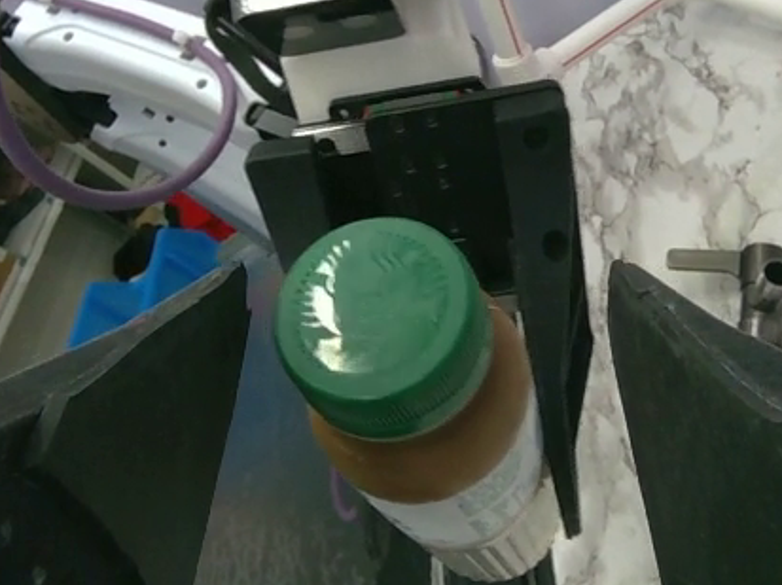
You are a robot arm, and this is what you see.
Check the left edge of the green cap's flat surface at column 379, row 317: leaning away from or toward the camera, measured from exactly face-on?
away

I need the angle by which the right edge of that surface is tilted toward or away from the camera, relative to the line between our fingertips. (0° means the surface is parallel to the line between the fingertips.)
9° toward

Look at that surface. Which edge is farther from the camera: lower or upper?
upper

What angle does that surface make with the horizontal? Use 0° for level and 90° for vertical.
28°

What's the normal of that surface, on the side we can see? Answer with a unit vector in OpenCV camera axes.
(-0.25, -0.43, -0.86)

